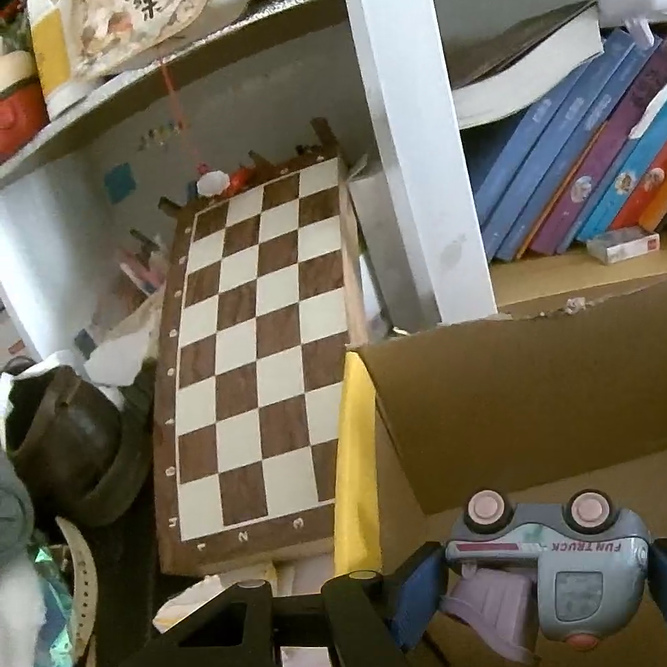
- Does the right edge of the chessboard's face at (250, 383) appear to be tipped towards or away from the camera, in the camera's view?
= Towards the camera.
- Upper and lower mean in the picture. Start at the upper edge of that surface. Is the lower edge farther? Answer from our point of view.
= No.
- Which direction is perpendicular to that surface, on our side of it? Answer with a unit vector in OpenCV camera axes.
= [-0.37, -0.47, -0.80]
